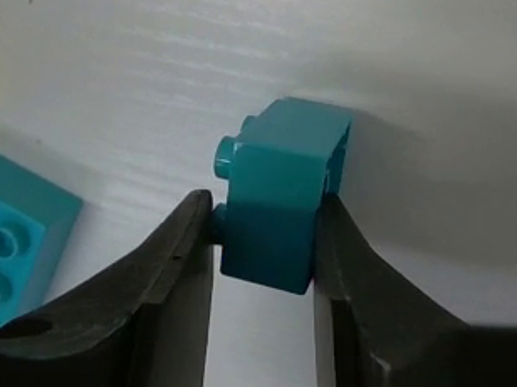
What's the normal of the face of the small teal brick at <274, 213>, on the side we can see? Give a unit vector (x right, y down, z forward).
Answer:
x=-0.20, y=0.31, z=-0.93
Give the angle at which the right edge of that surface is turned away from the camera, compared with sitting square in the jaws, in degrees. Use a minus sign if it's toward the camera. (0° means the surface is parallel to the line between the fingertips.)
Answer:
-8
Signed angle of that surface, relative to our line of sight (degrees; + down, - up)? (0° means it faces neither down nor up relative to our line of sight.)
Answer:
20
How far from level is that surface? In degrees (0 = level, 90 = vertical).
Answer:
3 deg
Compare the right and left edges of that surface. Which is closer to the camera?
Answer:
Right
